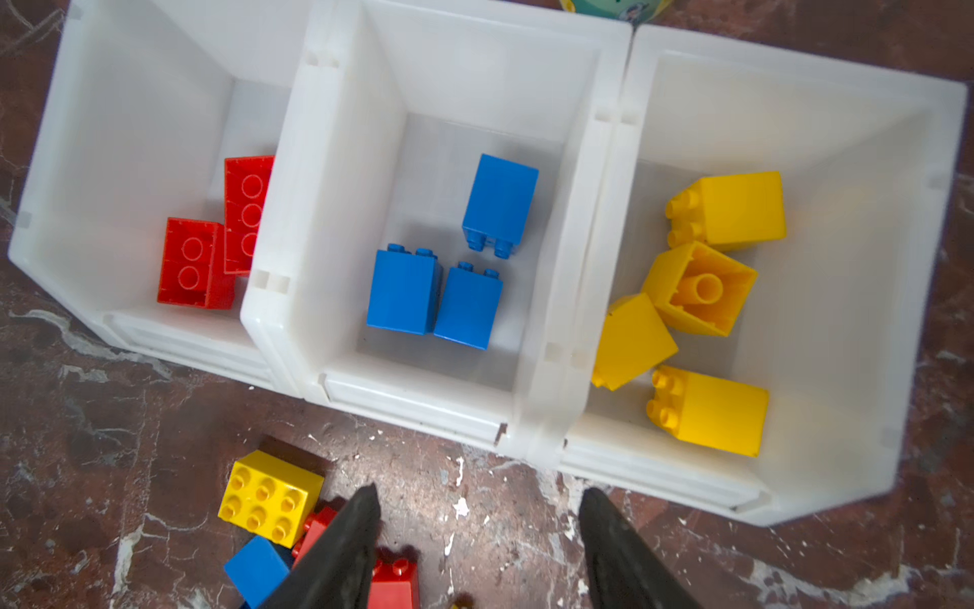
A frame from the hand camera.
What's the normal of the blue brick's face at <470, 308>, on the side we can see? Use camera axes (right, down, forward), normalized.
(-0.02, -0.02, -1.00)

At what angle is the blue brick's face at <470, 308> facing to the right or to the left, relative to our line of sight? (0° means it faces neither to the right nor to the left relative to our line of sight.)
4 deg left

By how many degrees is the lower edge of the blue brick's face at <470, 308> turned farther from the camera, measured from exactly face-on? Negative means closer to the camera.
-1

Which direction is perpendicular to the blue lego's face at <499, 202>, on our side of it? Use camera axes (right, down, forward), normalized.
(-0.04, -0.05, -1.00)

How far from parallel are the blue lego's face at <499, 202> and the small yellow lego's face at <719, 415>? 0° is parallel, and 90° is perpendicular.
1 deg

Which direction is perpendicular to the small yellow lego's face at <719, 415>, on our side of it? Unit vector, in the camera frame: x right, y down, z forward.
(-0.04, -0.03, -1.00)

